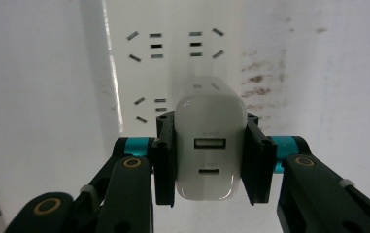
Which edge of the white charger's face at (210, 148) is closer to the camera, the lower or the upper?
Upper
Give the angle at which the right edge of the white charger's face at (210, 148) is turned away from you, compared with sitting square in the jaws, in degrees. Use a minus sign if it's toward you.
0
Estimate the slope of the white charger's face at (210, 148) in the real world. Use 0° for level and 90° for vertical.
4 degrees
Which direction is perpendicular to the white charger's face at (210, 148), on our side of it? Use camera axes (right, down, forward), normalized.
[0.01, 0.27, -0.96]
